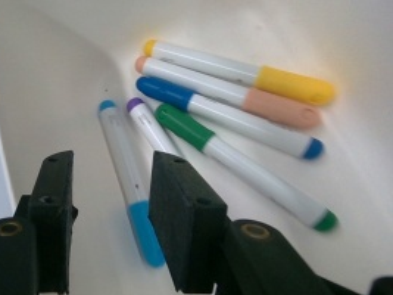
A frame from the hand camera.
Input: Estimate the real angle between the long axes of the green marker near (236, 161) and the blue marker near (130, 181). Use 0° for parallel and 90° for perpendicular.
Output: 35°
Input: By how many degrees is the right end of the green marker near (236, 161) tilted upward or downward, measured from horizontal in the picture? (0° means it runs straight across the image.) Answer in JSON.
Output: {"direction": "down", "degrees": 35}
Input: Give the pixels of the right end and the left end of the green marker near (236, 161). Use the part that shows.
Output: (332, 227) and (158, 107)
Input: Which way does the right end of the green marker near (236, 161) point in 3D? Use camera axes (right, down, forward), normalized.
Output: x=0.80, y=0.60, z=-0.08
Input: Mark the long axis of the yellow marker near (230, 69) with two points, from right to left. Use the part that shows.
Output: (334, 96) and (144, 47)
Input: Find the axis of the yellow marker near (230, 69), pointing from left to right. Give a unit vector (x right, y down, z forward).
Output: x=0.92, y=0.37, z=-0.13
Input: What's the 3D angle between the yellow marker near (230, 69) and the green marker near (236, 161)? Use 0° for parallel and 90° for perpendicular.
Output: 15°
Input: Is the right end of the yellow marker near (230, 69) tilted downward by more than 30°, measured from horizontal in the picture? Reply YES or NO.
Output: NO
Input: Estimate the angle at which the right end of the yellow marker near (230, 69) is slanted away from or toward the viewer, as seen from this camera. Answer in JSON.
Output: {"direction": "toward", "degrees": 8}
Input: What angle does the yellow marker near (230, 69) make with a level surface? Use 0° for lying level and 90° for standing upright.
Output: 0°
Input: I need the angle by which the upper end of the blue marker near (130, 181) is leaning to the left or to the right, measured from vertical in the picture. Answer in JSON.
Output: {"direction": "left", "degrees": 16}
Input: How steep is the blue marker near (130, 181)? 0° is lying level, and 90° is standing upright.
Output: 6°
